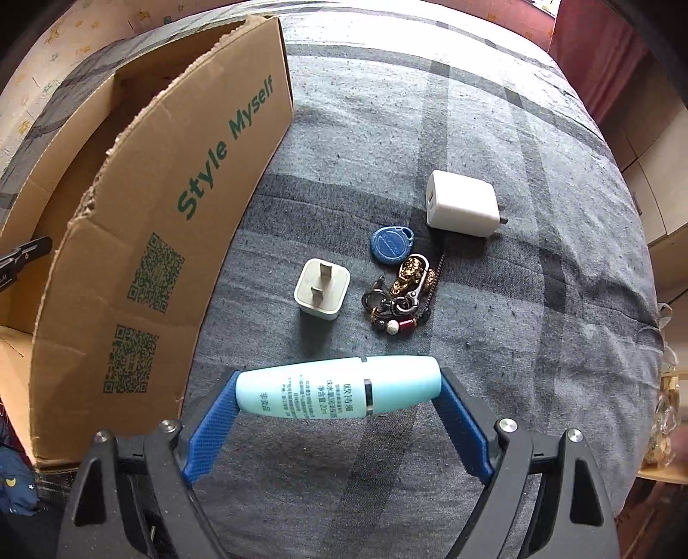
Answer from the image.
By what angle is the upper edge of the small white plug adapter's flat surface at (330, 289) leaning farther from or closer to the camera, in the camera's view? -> 13° farther.
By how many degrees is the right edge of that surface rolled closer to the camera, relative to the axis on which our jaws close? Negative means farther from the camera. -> -3
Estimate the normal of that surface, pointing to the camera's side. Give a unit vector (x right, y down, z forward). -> (0.07, -0.26, -0.96)
